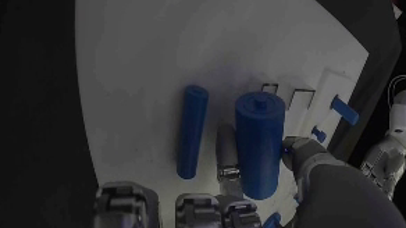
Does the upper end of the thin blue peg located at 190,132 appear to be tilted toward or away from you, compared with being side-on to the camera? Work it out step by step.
Ends: upper 198,85; lower 184,178
Axis, lower to upper (right, down, forward): (0.21, -0.89, -0.40)
Result: toward me
